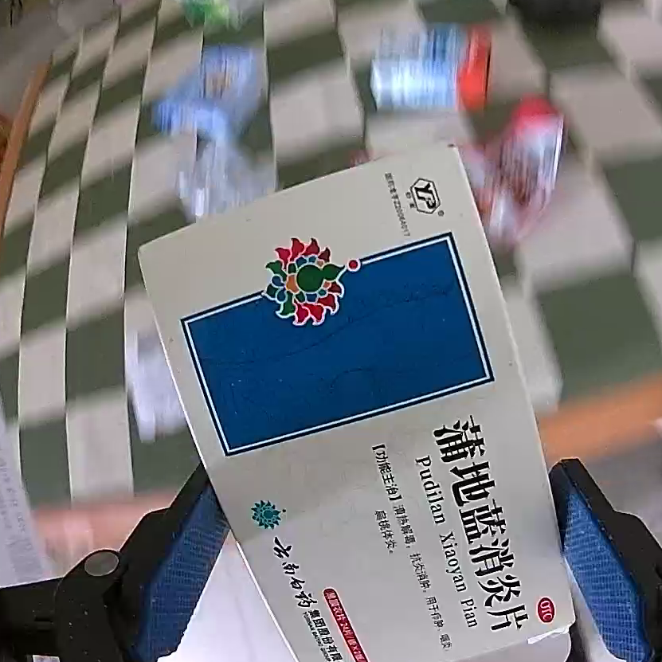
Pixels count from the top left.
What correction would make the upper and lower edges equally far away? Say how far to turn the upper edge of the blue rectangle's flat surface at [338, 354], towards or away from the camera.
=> turn it 6° away from the camera
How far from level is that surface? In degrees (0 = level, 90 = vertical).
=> 23°
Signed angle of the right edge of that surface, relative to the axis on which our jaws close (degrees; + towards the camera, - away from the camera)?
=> 0
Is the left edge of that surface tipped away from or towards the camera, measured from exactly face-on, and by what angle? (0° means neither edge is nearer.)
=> 6° away from the camera
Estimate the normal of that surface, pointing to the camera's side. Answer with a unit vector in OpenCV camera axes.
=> (-0.11, 0.05, -0.99)
